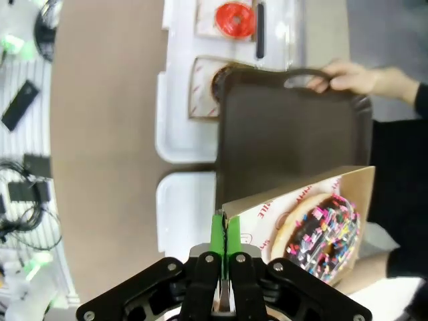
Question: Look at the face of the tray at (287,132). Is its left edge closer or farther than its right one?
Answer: Closer.

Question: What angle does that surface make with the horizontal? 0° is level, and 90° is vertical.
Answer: 5 deg.

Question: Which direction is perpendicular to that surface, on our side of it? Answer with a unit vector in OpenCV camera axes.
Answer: (0.28, 0.14, -0.95)

